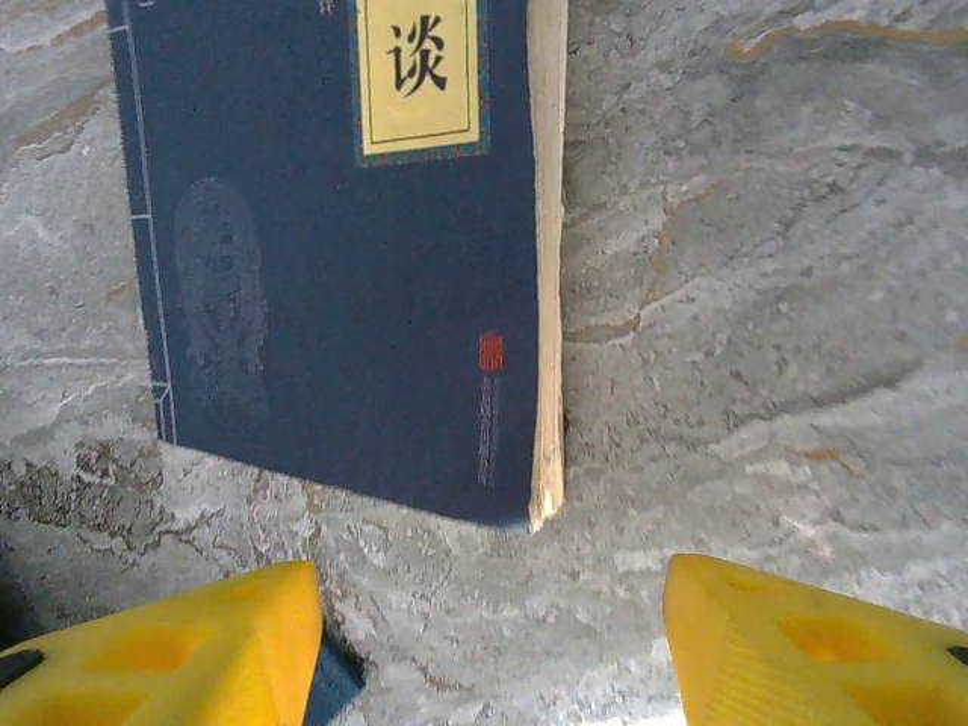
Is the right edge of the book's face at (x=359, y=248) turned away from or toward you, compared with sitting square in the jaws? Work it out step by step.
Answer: Normal (right, down, forward): (-0.48, 0.16, -0.86)
Line between the fingertips: (1.00, -0.02, -0.01)
Result: toward me
